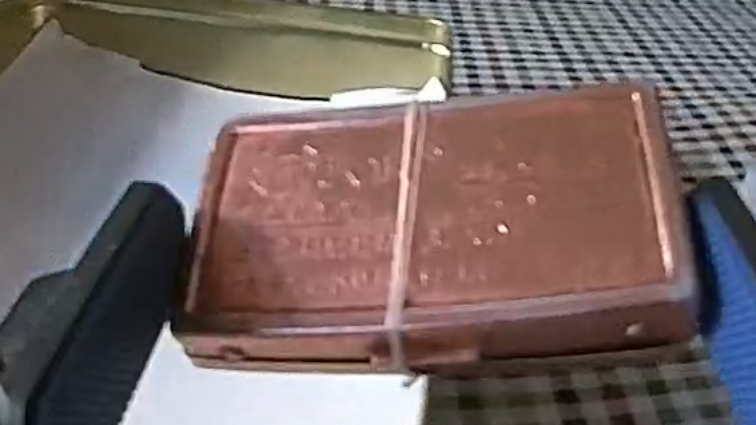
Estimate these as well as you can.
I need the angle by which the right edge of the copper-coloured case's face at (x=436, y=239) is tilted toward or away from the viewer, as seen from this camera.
8° toward
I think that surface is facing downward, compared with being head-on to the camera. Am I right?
No
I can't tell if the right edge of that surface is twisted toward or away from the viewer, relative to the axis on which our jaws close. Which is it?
Toward
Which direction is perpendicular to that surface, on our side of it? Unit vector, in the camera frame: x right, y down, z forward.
[-0.18, -0.48, -0.86]
